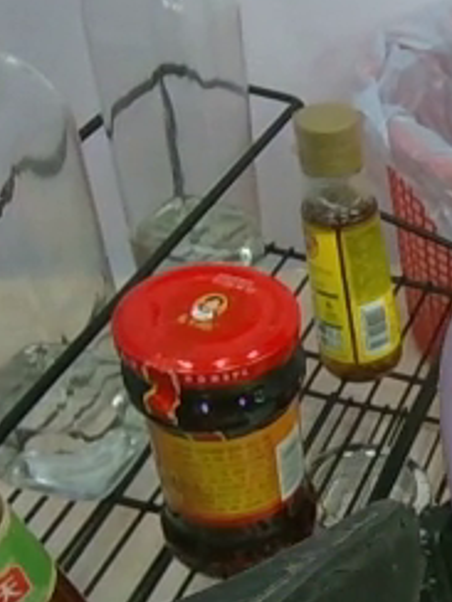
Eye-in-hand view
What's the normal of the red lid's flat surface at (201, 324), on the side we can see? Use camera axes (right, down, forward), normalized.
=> x=-0.14, y=-0.76, z=-0.64
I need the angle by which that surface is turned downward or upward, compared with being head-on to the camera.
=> 49 deg up
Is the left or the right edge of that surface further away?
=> left
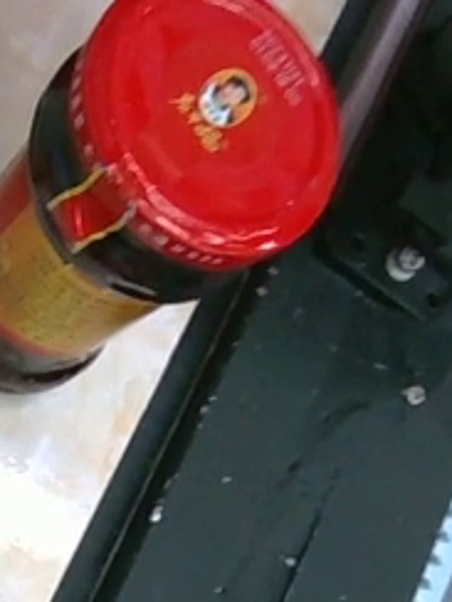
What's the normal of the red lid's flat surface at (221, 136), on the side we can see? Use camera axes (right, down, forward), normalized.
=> x=0.53, y=-0.32, z=-0.79
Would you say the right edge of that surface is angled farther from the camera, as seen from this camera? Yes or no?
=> yes
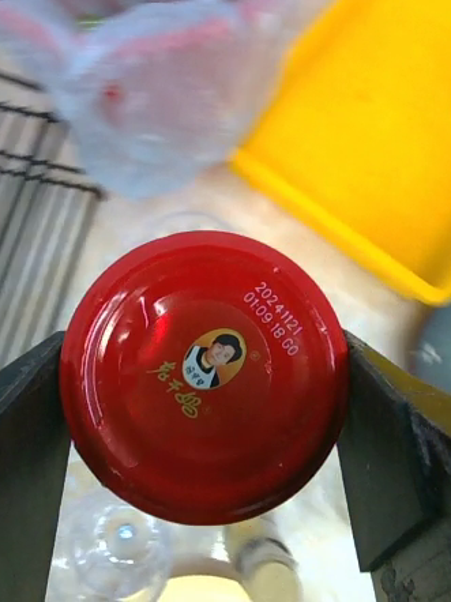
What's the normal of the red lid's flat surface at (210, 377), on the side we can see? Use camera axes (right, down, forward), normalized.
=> x=0.11, y=-0.05, z=-0.99
